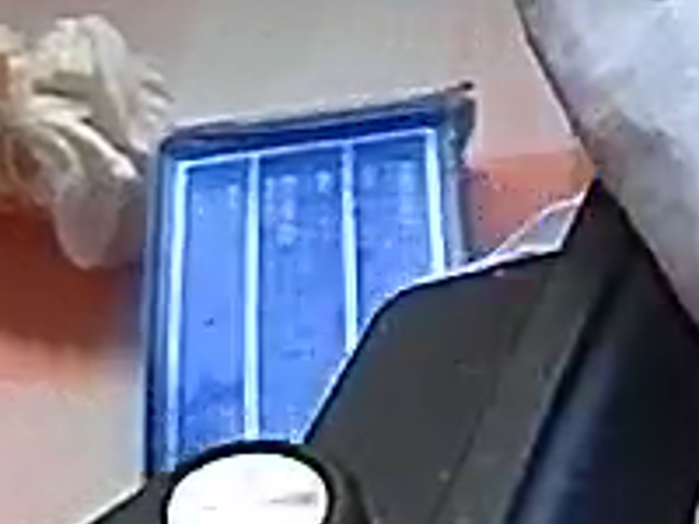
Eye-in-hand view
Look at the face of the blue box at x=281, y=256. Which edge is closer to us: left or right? right
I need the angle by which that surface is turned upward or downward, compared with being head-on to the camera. 42° up
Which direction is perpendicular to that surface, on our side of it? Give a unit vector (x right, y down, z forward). x=-0.25, y=-0.64, z=-0.72
